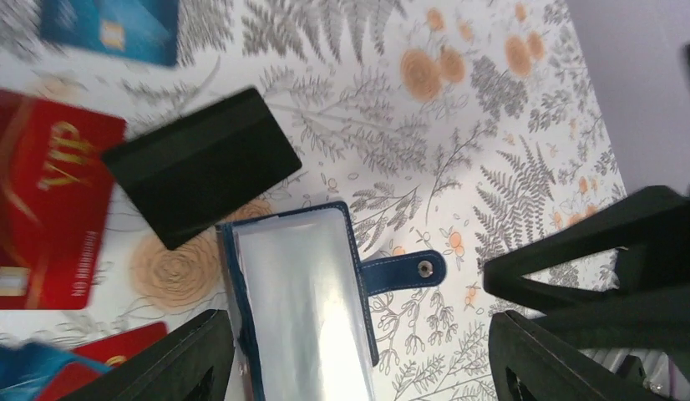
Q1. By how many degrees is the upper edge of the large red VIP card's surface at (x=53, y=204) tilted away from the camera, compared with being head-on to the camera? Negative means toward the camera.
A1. 6

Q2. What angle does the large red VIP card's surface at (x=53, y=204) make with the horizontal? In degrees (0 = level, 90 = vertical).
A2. 0°

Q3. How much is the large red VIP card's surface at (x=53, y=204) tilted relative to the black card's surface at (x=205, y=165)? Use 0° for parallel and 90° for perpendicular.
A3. 0°

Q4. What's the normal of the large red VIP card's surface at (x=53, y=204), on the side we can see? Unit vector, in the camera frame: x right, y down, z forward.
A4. [0.52, -0.12, -0.84]

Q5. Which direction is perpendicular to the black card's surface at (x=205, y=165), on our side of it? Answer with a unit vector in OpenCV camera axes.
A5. [0.53, -0.12, -0.84]

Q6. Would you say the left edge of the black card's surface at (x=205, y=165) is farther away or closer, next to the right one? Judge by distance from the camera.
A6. closer

